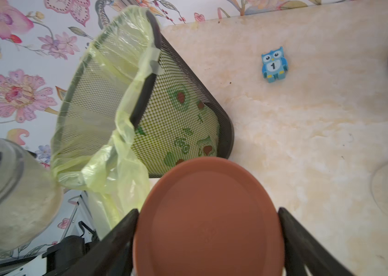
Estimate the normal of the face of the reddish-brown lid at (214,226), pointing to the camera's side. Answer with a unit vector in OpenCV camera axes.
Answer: (-0.13, -0.25, -0.96)
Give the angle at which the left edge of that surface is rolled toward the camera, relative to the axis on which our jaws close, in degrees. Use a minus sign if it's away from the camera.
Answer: -2
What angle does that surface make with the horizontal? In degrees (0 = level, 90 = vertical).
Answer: 28°.
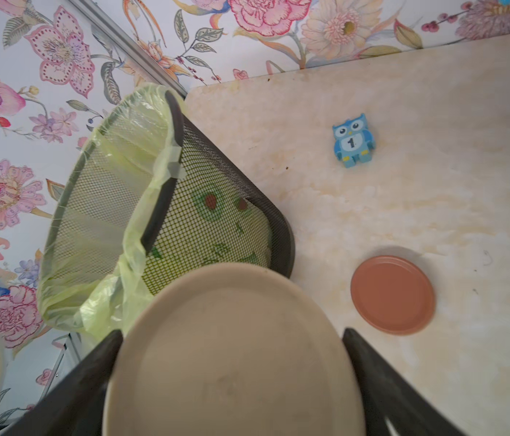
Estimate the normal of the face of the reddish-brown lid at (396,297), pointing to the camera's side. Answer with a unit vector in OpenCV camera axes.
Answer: (-0.54, -0.27, -0.79)
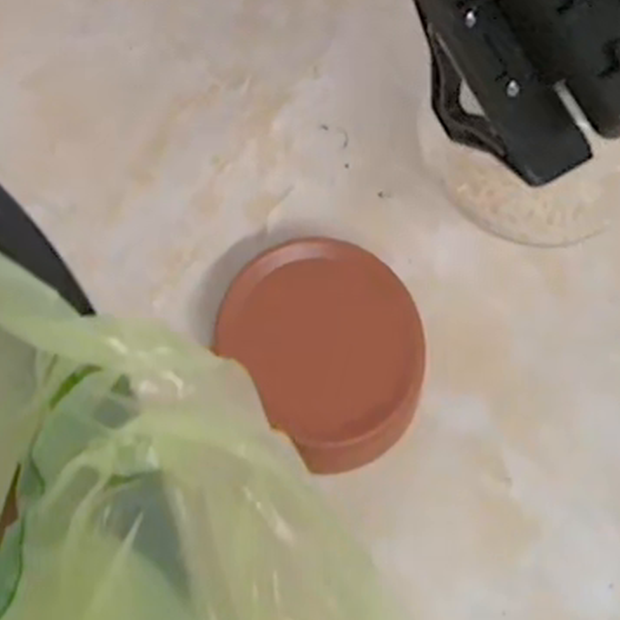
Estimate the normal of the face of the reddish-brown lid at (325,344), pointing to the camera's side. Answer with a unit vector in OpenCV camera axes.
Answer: (0.10, -0.37, -0.93)
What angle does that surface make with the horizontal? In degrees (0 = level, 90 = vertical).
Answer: 2°.
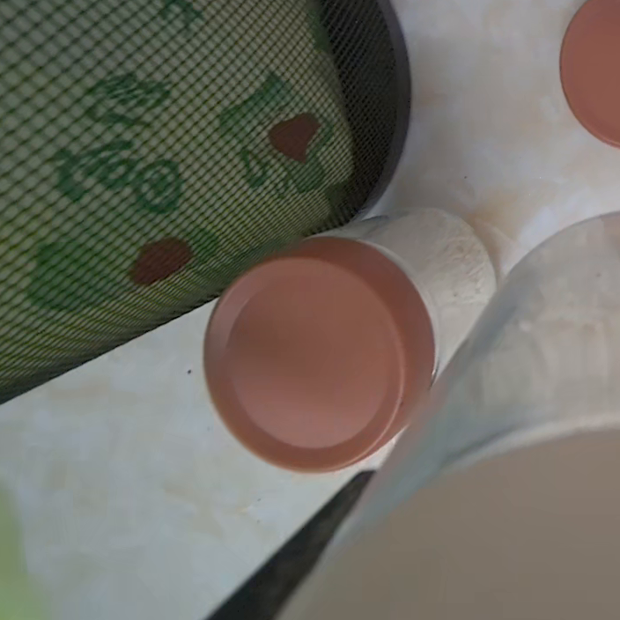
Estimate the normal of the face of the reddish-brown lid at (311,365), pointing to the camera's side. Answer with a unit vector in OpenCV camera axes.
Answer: (-0.52, 0.30, -0.80)
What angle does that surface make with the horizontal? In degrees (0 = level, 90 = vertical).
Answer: 2°.
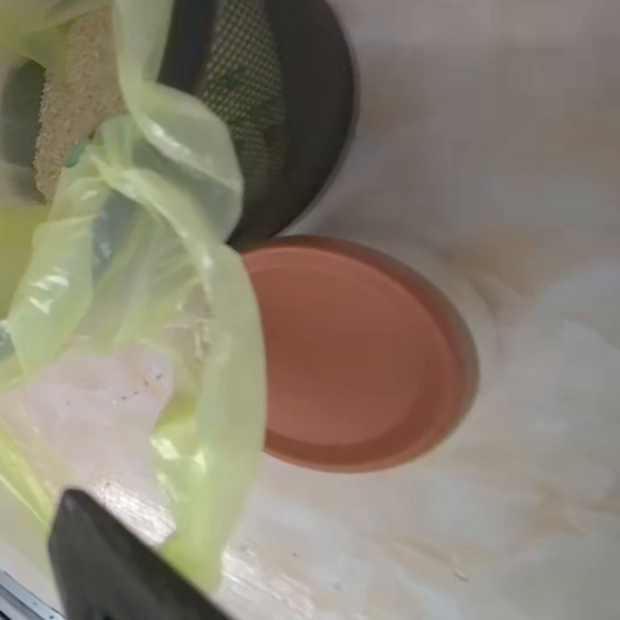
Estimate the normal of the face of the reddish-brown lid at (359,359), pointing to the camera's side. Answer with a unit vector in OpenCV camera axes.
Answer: (-0.22, 0.13, -0.97)
